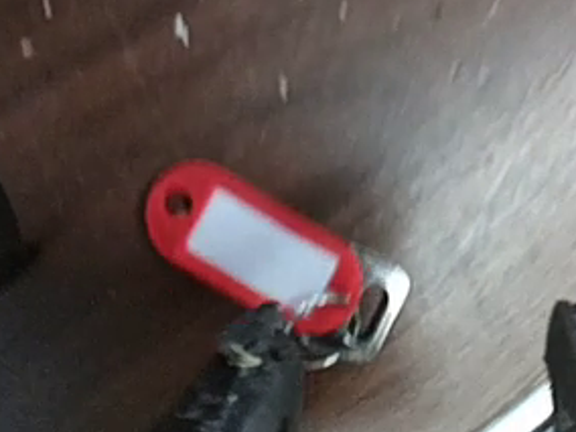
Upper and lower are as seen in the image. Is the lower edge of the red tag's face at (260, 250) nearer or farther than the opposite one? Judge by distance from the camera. Farther.
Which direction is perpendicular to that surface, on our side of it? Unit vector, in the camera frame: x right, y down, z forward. x=0.06, y=0.16, z=-0.99
